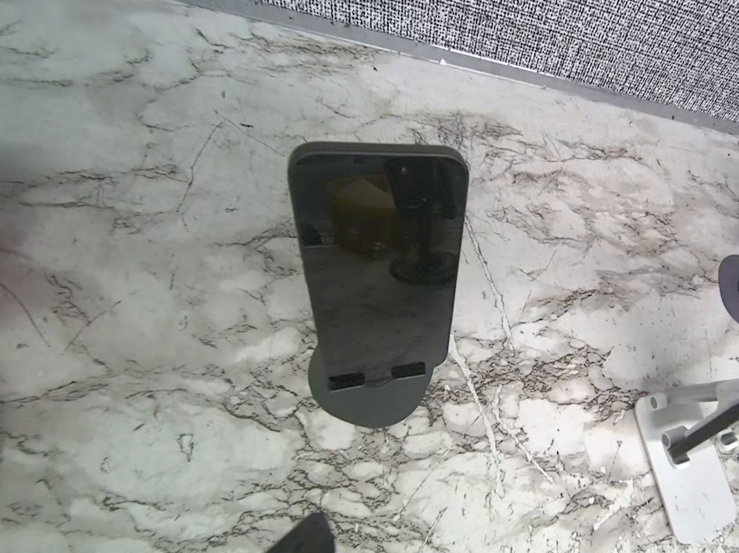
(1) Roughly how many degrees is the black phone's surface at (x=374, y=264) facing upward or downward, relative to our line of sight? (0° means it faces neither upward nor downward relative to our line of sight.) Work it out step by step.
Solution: Normal (right, down, forward): x=0.08, y=0.71, z=-0.70
Result: down by 44°
